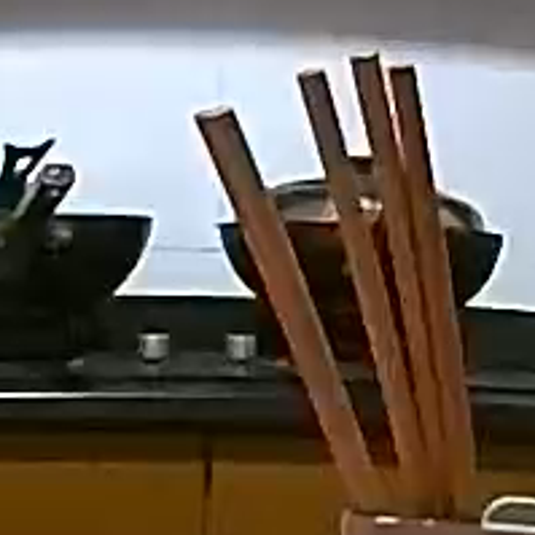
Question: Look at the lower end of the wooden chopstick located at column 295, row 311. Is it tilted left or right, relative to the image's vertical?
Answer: right

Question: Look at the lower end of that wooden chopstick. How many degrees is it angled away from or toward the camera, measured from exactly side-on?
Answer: 20 degrees away

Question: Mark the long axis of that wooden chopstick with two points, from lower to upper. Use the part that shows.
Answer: column 372, row 515 and column 212, row 109

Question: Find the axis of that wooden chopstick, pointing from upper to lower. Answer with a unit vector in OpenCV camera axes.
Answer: [0.34, 0.89, 0.30]

